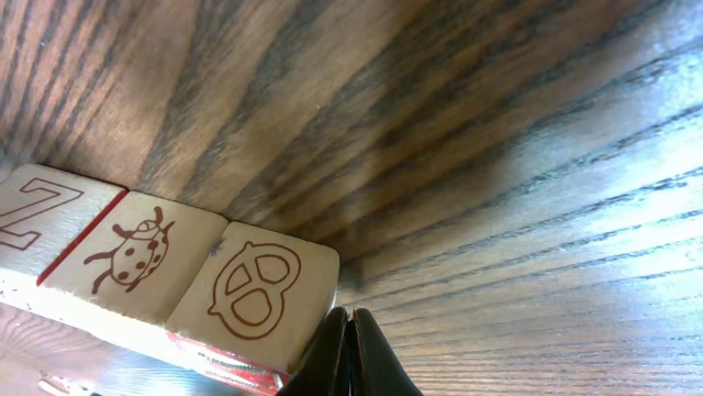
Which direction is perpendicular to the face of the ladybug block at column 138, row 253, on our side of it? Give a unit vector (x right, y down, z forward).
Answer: x=0.09, y=-0.54, z=-0.84
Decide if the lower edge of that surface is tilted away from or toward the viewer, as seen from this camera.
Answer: Toward.
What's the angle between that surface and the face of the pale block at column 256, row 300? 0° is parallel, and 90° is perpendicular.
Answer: 1°.
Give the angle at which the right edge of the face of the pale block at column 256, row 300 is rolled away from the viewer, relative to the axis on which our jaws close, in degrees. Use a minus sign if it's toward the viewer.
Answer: 4
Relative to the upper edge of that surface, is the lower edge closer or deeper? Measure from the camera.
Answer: Closer.
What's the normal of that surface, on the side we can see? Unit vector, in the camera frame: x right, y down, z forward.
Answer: x=0.07, y=-0.54, z=-0.84
